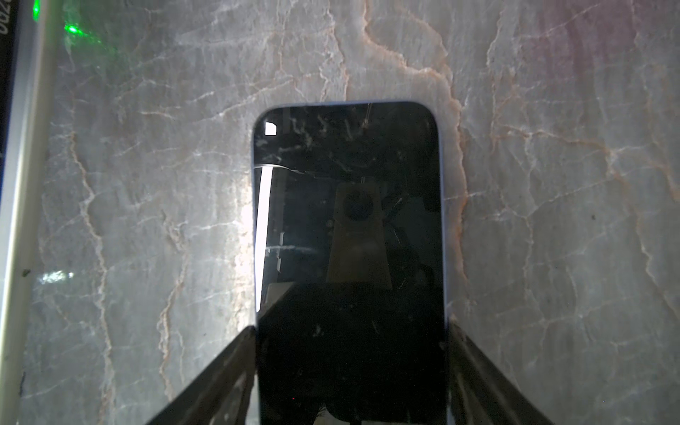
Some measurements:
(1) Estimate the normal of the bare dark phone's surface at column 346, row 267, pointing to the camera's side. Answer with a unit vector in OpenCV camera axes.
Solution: x=-0.04, y=0.02, z=-1.00
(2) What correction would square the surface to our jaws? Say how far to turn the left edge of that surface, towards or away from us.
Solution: turn it 1 degree towards us
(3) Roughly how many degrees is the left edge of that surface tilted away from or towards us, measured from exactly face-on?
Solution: 1 degree away from us
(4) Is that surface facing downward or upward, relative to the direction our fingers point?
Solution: upward
